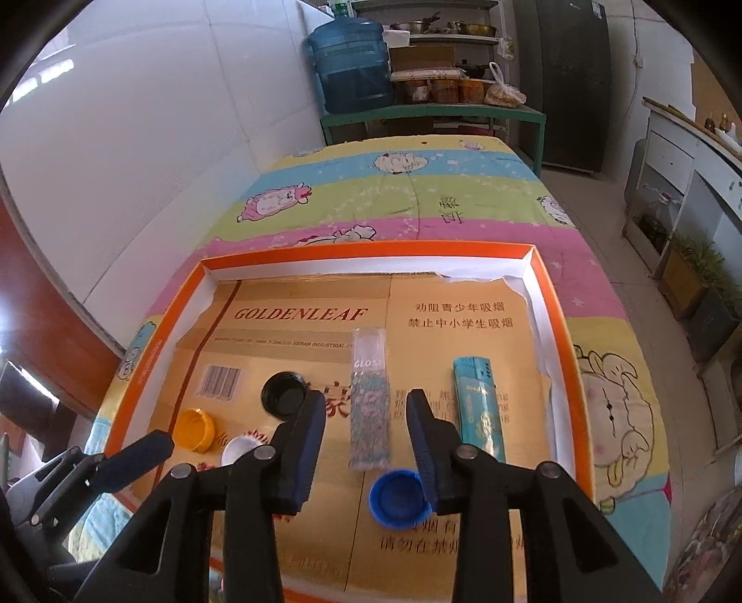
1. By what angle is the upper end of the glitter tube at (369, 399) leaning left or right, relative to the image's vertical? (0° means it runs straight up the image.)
left by 1 deg
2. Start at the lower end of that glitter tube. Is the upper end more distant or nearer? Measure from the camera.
more distant
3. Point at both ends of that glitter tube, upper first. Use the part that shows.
(368, 327) and (371, 471)
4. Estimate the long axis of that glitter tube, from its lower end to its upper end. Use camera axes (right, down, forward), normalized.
[-0.03, -0.76, 0.65]
